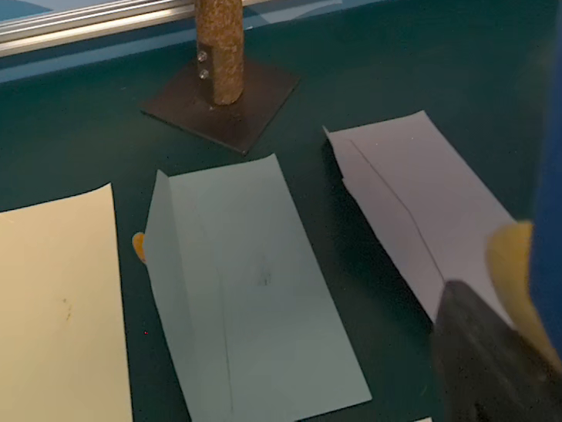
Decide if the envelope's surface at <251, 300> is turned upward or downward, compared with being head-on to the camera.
Upward.
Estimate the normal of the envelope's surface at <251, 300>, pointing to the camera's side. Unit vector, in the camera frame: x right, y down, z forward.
(0.03, -0.61, -0.79)
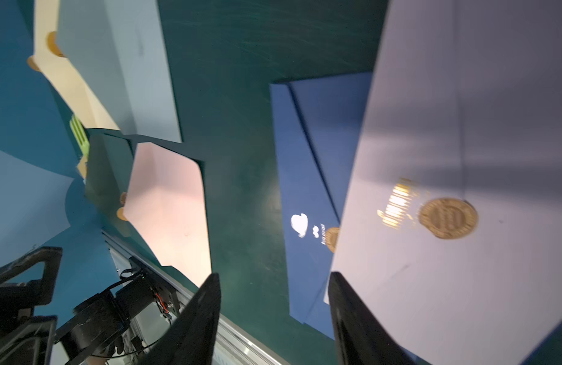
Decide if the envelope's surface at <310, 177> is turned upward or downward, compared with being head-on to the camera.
Downward.
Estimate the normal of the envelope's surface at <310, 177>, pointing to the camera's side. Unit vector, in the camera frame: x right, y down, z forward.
(-0.52, 0.35, -0.78)
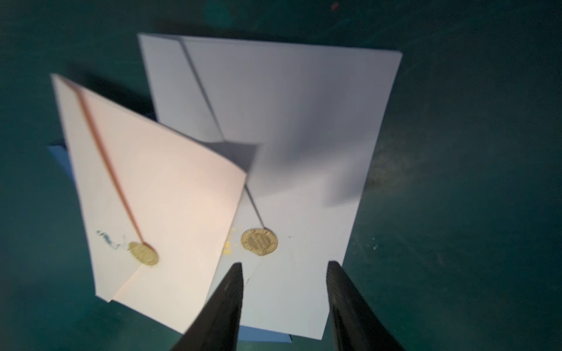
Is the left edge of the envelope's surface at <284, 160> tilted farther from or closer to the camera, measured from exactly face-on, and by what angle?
Farther from the camera by 9°.
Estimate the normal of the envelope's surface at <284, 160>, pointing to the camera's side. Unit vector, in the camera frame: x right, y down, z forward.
(-0.15, 0.50, -0.85)
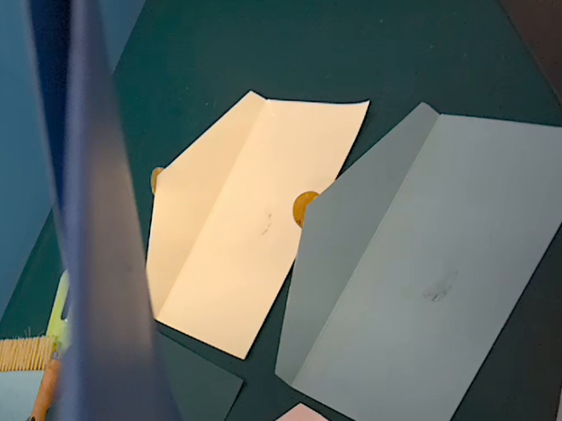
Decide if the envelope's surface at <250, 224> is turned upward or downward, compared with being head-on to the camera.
Upward.
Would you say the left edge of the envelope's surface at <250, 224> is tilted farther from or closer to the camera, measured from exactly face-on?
Farther from the camera.
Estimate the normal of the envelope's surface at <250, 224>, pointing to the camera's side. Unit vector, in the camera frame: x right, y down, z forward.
(-0.42, -0.52, -0.74)
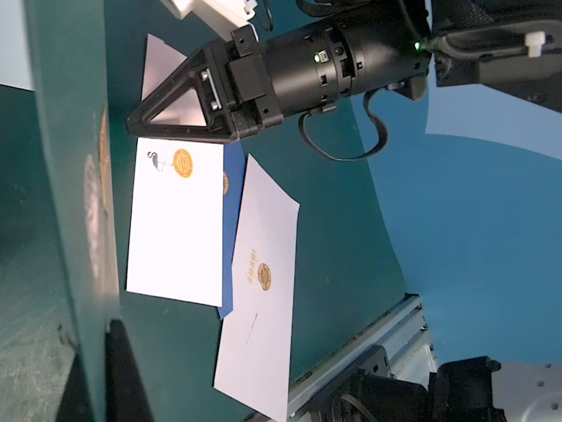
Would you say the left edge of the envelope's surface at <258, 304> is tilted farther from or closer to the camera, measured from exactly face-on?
Closer to the camera.
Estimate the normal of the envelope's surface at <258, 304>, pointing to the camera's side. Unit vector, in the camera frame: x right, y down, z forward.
(0.87, -0.10, -0.48)
